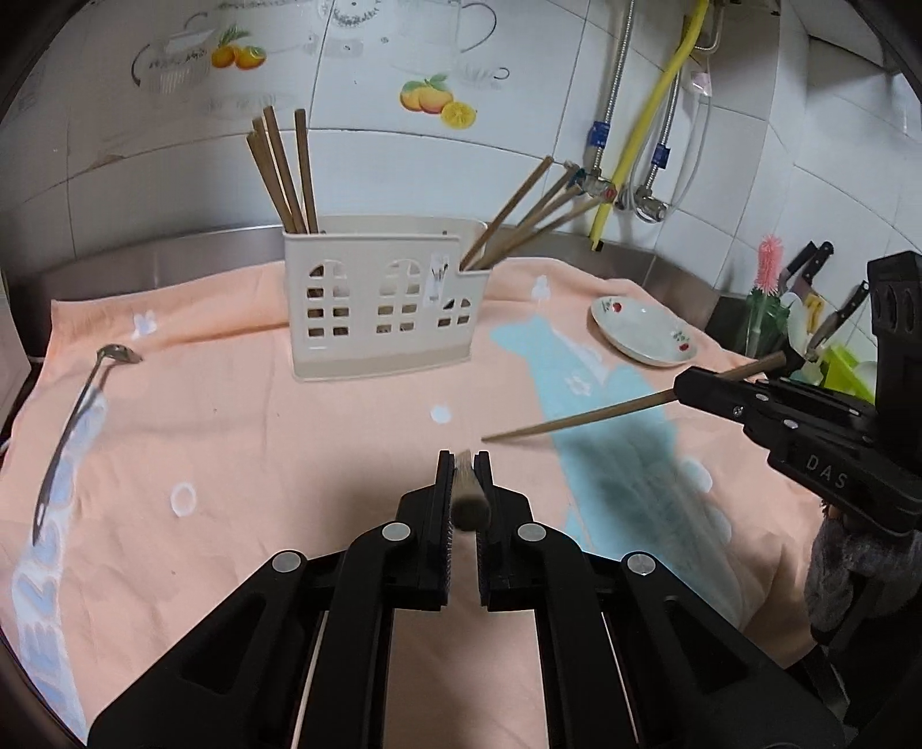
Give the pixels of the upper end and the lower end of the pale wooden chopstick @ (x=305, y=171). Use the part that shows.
(x=300, y=109) and (x=314, y=233)
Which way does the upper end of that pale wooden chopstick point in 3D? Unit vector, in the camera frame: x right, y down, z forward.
x=0.17, y=-0.46, z=-0.87
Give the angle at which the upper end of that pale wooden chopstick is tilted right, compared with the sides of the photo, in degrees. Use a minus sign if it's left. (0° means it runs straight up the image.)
-6
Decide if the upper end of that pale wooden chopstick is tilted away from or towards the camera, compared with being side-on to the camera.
towards the camera
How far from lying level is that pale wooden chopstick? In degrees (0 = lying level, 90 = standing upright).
66 degrees
